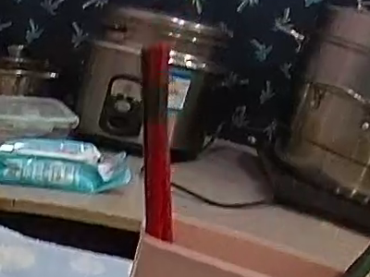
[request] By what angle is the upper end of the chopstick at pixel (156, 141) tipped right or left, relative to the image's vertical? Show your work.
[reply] Ends: upper (155, 42); lower (159, 241)
Result: Left by 1 degree
